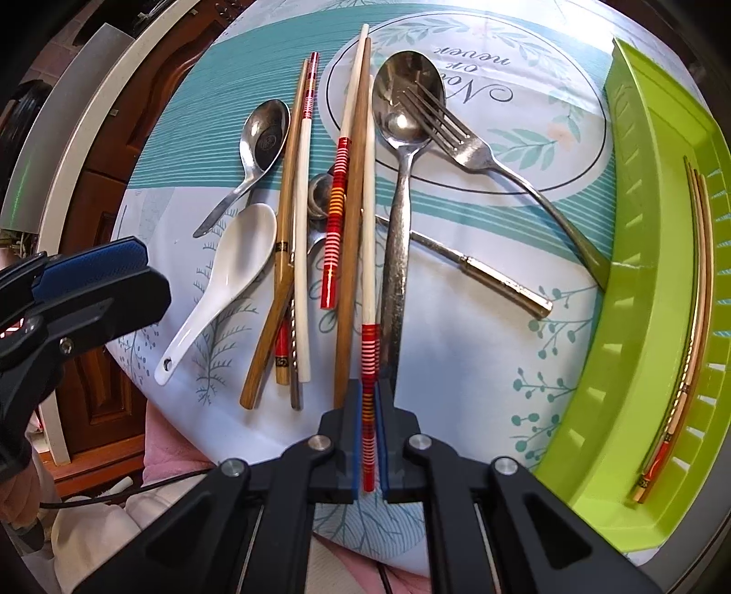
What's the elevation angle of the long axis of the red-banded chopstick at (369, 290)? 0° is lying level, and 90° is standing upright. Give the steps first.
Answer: Ends: lower (368, 492); upper (369, 90)
Axis, upper to lower (right, down, forward): [0.00, 1.00, -0.08]
Up: [-0.26, -0.08, -0.96]
Result: 0 degrees
